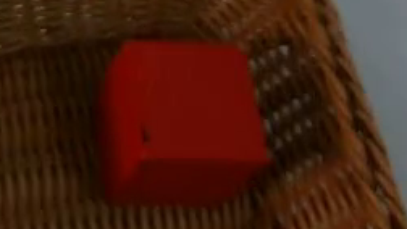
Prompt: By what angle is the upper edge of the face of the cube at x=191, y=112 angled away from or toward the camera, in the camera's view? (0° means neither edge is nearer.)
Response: away by 26 degrees

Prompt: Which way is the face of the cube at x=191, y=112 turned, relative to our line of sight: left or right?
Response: right

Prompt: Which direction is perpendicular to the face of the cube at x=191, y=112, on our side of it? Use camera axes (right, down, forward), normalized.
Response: x=0.33, y=-0.41, z=-0.85

